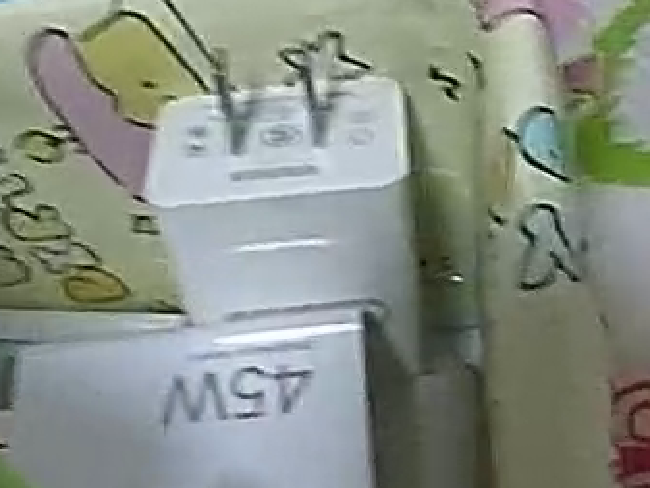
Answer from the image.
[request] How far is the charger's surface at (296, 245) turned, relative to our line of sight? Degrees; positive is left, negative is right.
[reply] 3
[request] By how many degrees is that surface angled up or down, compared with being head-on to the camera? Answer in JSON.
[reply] {"direction": "down", "degrees": 38}
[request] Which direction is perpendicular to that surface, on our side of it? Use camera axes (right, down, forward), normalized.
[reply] (-0.03, 0.62, -0.78)
